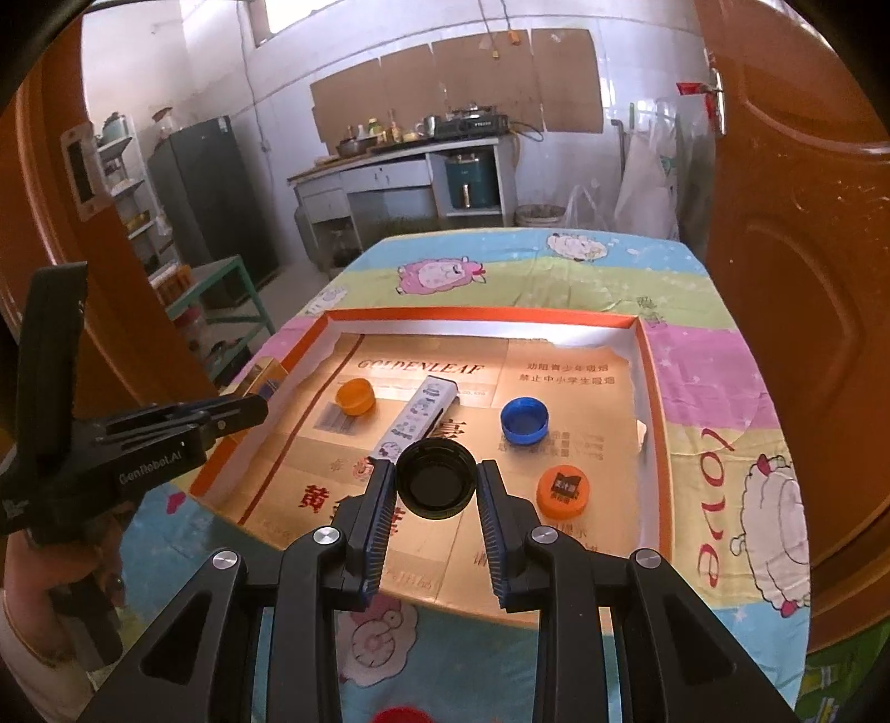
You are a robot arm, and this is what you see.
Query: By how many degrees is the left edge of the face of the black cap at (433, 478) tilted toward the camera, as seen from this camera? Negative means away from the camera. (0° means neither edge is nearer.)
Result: -3
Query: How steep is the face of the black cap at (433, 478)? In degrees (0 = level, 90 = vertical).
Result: 37 deg
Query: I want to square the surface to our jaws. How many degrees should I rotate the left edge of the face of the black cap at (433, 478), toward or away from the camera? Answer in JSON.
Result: {"turn": "toward", "degrees": 2}
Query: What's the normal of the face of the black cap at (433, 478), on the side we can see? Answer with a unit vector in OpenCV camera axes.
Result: (-0.01, -0.25, -0.97)
